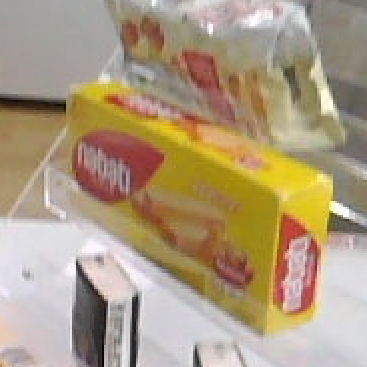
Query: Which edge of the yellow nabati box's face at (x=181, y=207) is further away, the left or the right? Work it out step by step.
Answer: Normal (right, down, forward): x=-0.76, y=0.22, z=-0.61
Result: Left.
